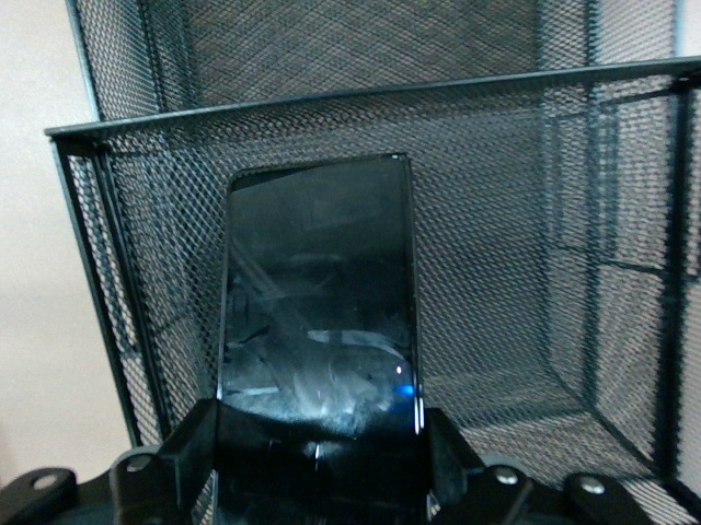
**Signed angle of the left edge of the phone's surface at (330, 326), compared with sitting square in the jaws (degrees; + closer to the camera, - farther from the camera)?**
-7

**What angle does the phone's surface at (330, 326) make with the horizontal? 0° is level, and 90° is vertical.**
26°

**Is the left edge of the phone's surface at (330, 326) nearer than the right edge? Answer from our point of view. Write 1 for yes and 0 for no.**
0

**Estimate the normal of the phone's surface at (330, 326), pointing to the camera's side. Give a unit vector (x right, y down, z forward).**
(-0.12, -0.25, -0.96)

